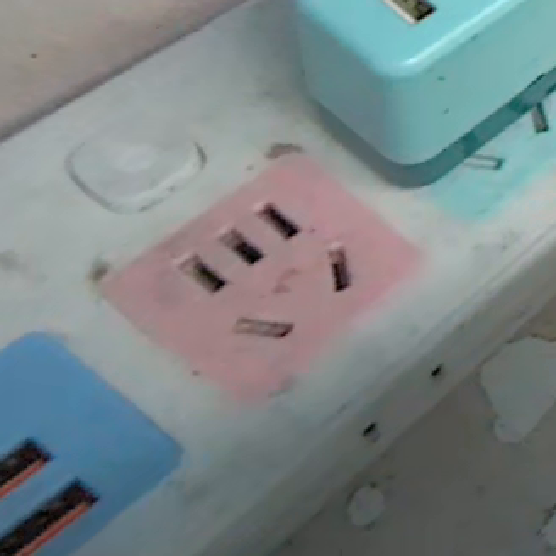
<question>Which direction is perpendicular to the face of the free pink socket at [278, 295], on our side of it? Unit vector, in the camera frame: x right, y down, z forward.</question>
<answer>[-0.18, -0.40, -0.90]</answer>
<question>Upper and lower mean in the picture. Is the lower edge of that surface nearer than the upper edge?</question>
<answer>yes</answer>
